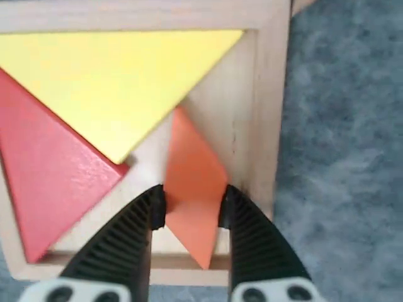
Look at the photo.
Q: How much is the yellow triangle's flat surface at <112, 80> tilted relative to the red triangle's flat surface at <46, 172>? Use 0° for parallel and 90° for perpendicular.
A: 1°
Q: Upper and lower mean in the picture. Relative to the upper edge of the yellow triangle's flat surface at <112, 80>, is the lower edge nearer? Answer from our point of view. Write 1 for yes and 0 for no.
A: 0
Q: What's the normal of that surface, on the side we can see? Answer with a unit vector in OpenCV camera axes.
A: x=-0.04, y=0.38, z=-0.92
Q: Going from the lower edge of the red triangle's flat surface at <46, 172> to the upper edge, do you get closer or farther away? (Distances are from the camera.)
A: closer
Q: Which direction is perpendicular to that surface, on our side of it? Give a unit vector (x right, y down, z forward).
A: x=-0.05, y=0.37, z=-0.93
